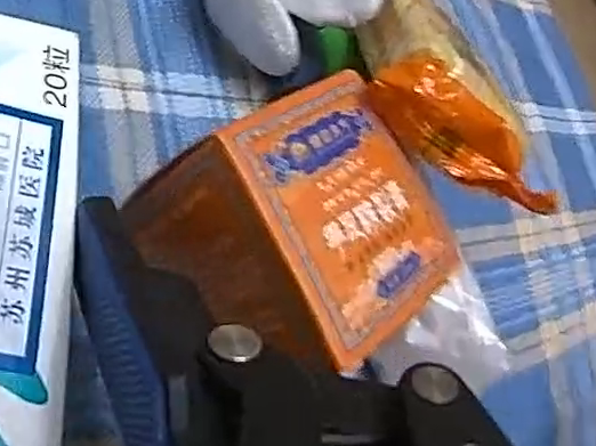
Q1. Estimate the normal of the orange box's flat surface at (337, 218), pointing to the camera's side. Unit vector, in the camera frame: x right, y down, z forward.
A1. (0.59, -0.35, -0.73)

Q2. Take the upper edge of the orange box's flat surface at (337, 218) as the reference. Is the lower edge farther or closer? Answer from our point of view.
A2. closer

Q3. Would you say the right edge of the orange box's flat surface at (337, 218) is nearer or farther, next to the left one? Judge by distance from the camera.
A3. farther

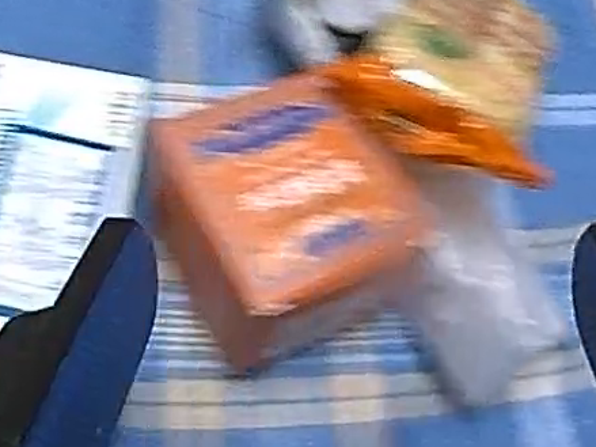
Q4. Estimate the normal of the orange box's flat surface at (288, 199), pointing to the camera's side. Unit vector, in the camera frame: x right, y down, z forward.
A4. (0.19, -0.44, -0.88)

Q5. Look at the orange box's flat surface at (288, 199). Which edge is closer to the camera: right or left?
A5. left

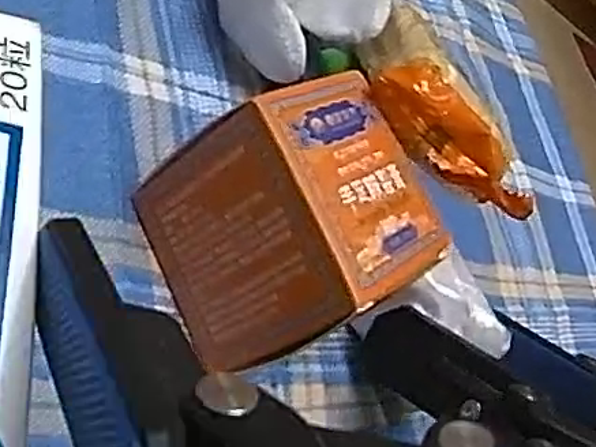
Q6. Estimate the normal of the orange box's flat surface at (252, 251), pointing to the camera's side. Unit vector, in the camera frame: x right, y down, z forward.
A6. (-0.53, 0.28, -0.80)

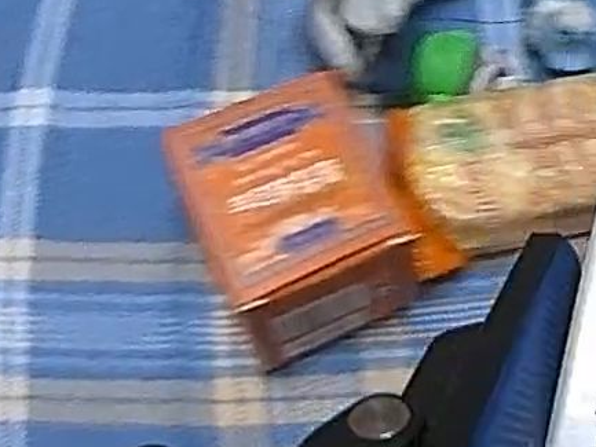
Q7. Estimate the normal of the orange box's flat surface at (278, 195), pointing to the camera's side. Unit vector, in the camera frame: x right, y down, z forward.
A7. (-0.08, -0.45, -0.89)

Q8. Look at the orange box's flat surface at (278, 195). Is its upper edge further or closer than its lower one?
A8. further

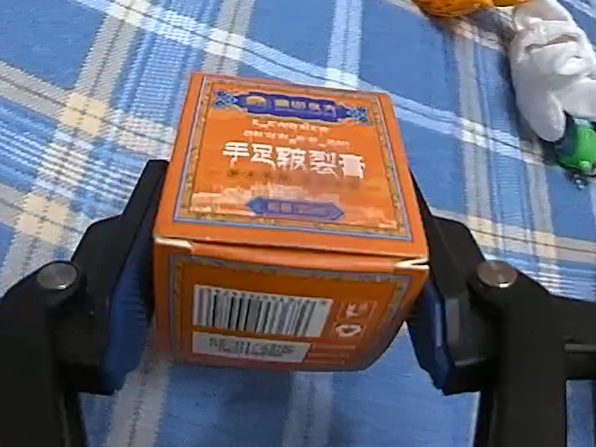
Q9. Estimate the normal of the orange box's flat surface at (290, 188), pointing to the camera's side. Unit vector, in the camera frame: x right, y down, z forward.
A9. (0.14, -0.64, -0.76)

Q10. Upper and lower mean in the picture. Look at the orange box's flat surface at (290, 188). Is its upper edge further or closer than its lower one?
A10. further

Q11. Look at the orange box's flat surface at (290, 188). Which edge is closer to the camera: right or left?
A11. left

